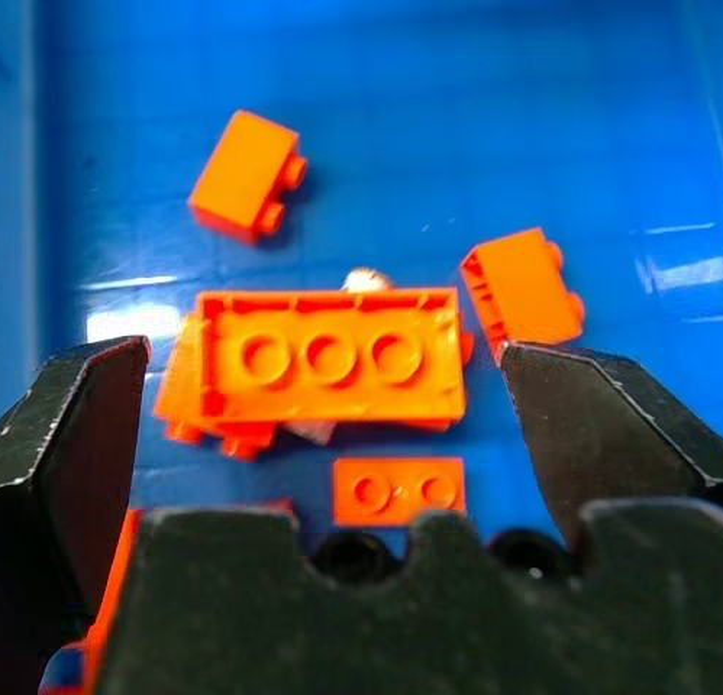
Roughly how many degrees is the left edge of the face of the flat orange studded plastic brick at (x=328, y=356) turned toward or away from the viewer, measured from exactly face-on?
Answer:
Toward by 4 degrees.
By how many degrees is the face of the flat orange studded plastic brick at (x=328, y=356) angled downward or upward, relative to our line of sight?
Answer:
Up by 15 degrees.
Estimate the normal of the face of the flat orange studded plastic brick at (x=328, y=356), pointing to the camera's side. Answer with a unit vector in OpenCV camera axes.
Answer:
(0.12, -0.27, -0.96)
